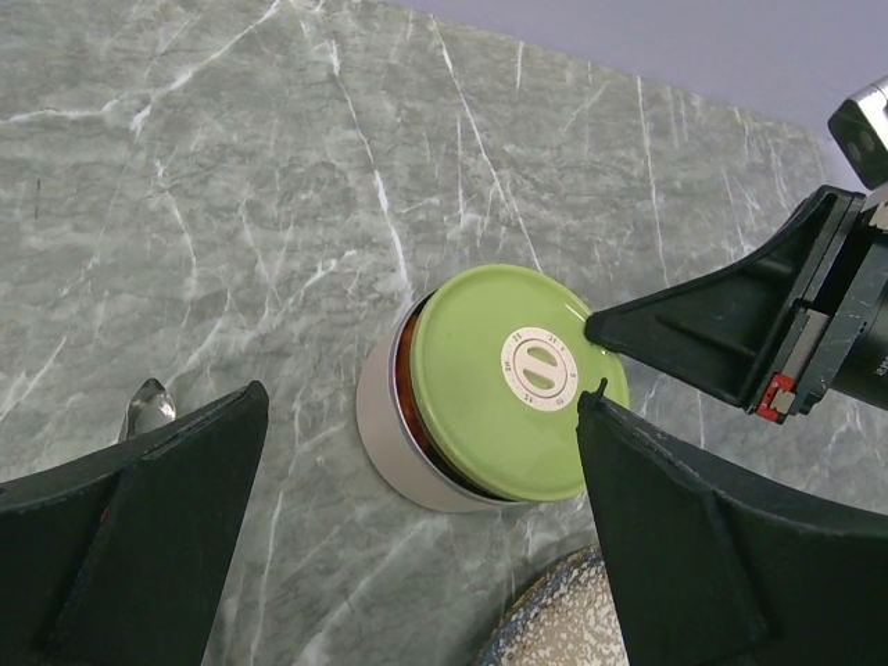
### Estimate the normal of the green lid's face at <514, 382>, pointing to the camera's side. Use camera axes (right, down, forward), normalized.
(0.44, -0.38, -0.82)

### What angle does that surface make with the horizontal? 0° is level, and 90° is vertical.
1 degree

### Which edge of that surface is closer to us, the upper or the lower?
Lower

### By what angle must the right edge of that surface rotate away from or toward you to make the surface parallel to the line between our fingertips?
Turn it 26 degrees toward me

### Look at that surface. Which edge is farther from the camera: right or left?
Right

